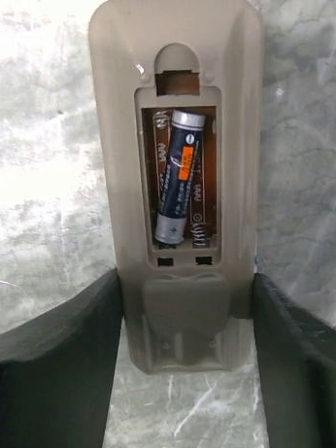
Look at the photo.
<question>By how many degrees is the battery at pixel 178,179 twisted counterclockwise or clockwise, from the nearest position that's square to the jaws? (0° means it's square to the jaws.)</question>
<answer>12 degrees CW</answer>
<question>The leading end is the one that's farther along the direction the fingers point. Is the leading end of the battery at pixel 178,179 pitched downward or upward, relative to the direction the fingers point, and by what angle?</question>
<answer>65 degrees up</answer>
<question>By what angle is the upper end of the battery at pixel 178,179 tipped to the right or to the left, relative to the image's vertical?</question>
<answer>10 degrees right</answer>
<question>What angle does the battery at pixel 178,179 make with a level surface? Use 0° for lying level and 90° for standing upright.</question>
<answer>2 degrees</answer>
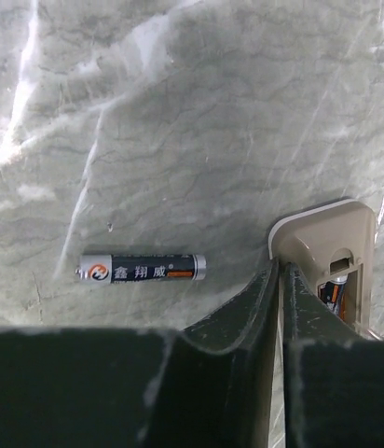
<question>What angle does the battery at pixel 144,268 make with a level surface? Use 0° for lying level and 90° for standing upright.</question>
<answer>0 degrees</answer>
